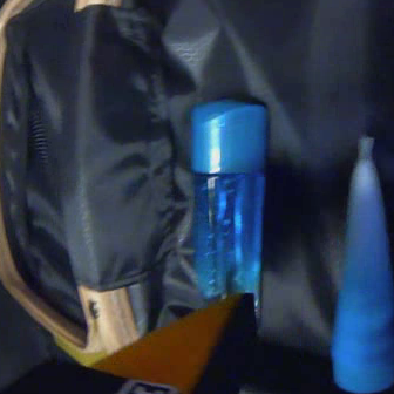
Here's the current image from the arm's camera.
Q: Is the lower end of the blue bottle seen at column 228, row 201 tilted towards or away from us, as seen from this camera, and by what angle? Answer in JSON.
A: {"direction": "away", "degrees": 12}
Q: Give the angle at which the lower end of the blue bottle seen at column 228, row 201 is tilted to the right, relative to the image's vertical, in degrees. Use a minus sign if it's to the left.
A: 1
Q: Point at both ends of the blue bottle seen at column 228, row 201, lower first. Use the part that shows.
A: column 232, row 301 and column 230, row 101
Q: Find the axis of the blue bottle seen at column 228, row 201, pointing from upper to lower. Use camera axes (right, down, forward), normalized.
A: (0.01, 0.99, 0.17)
